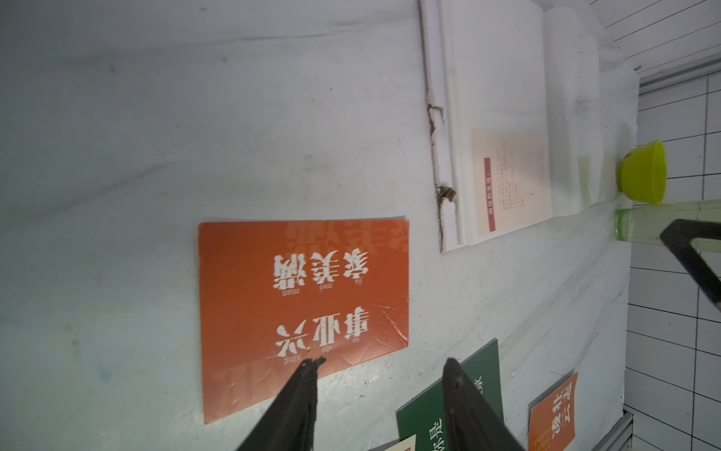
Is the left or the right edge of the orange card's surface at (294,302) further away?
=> Right
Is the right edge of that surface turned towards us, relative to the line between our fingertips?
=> No
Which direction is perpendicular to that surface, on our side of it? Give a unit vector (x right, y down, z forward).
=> x=0.50, y=0.02, z=-0.86
